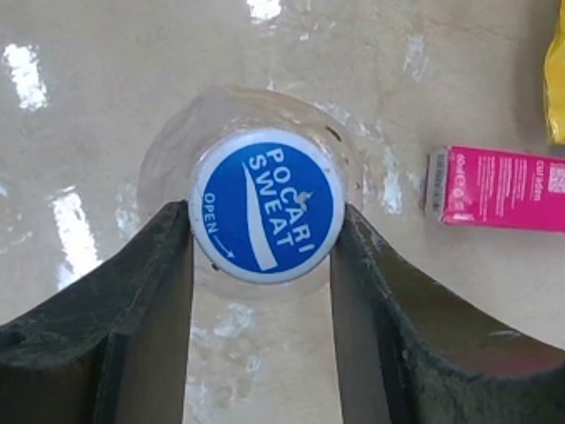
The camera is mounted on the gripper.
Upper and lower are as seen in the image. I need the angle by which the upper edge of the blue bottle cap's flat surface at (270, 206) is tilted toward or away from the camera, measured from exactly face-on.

Toward by 3°.

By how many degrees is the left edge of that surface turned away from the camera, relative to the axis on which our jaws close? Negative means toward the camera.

-4

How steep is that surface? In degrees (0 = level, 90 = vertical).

2°.

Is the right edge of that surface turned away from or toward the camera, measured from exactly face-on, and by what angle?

Away by 4°.

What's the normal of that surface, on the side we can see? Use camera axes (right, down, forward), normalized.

[0.09, 0.06, -0.99]

